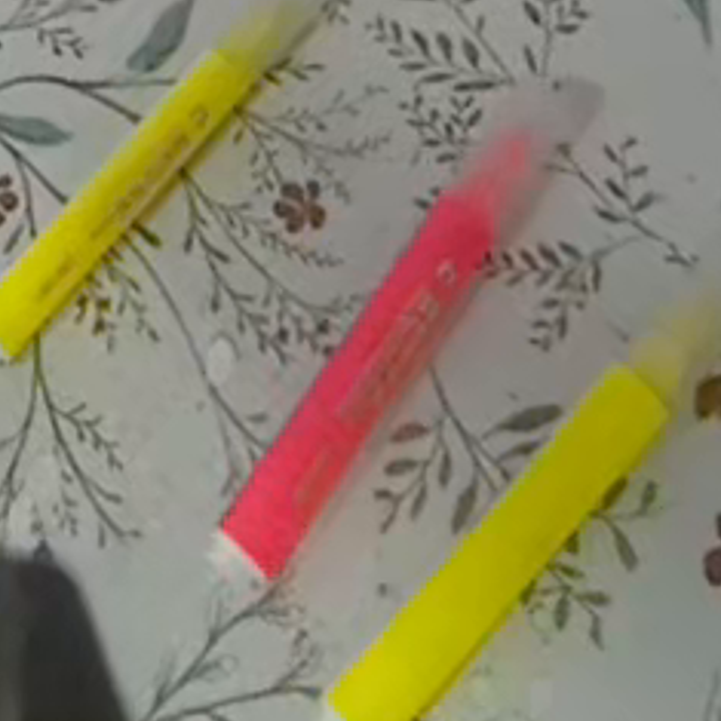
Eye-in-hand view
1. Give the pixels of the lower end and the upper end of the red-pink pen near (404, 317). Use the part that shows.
(234, 572) and (569, 70)
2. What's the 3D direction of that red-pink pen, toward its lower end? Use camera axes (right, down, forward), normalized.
(-0.58, 0.77, -0.27)
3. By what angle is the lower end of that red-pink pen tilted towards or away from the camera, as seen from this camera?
Towards by 17 degrees.
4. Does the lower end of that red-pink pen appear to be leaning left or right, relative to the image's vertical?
Left.
